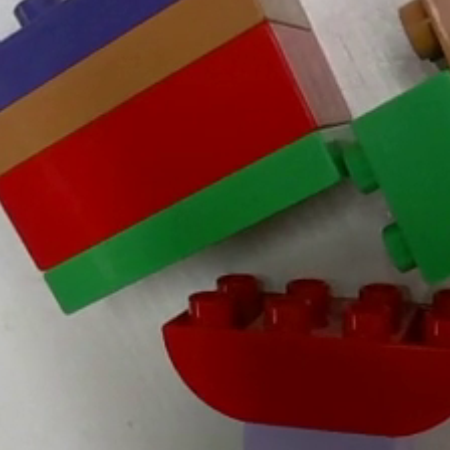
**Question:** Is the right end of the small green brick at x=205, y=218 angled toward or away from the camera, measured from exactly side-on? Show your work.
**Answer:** Ends: right x=353, y=143; left x=54, y=296
Axis, left to right (right, down, forward): [0.82, -0.42, -0.38]
Result: Toward the camera.

